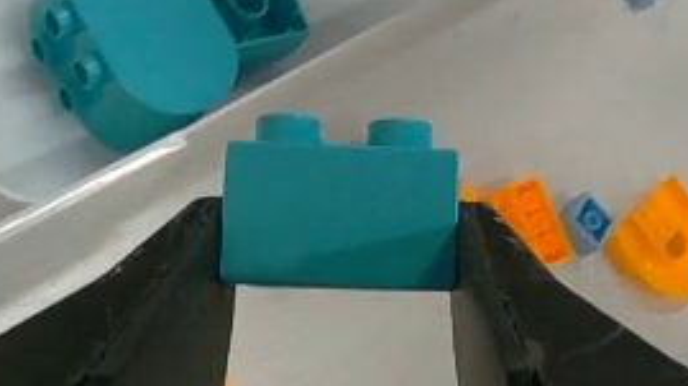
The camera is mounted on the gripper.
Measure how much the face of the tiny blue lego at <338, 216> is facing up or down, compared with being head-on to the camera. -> Up by 1°.
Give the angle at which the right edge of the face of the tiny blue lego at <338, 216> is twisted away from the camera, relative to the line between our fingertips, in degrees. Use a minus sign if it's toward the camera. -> 5
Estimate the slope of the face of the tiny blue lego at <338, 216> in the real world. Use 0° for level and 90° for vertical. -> 32°.
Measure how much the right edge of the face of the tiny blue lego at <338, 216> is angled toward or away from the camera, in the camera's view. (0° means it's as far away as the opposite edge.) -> Away from the camera by 1°.
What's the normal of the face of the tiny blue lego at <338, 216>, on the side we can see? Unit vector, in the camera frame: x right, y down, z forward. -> (0.02, -0.04, -1.00)
